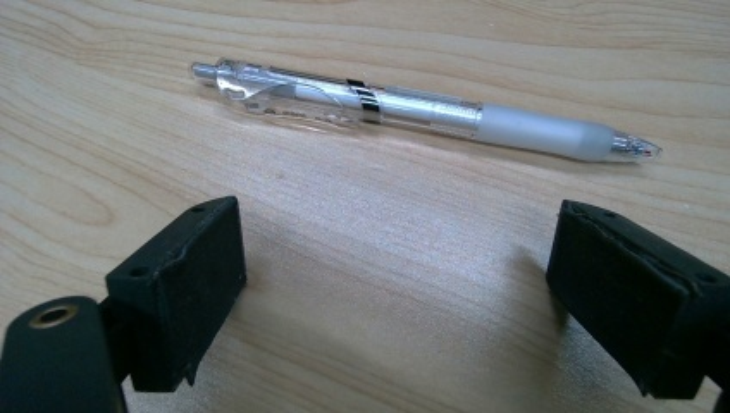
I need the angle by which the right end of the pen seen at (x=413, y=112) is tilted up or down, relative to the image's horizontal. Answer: 9 deg down
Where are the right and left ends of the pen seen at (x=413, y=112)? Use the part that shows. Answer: (x=660, y=150) and (x=191, y=79)
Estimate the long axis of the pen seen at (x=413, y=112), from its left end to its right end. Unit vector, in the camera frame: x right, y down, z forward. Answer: (0.98, 0.18, -0.11)
